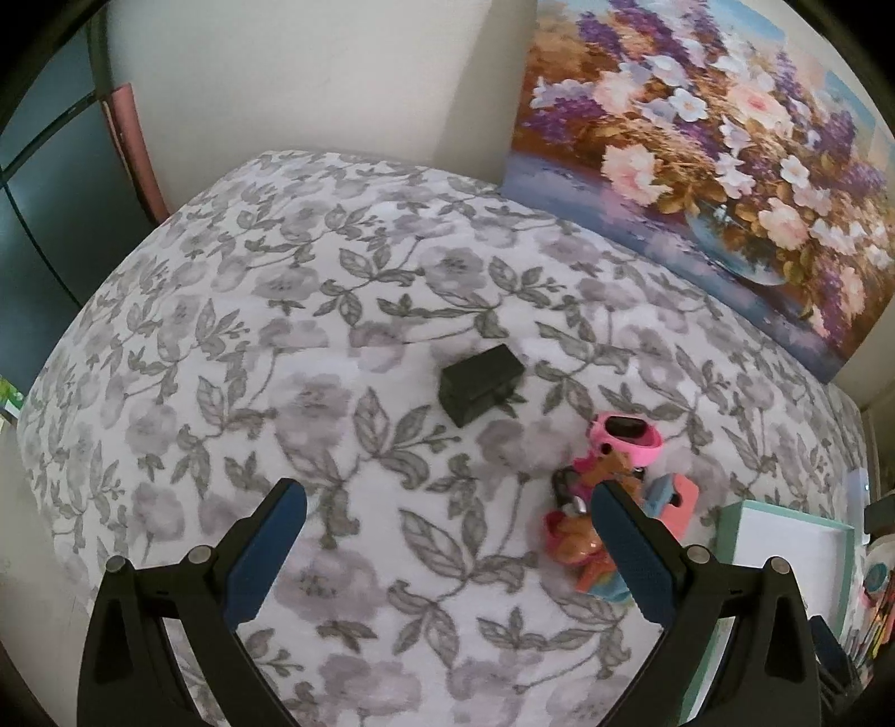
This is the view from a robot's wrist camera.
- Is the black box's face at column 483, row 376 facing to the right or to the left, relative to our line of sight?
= right
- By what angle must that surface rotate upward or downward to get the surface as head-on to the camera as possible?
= turn it 29° down
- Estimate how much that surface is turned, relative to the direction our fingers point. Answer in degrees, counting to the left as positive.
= -8
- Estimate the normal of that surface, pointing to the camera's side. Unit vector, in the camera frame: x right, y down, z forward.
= (0.12, -0.50, -0.86)
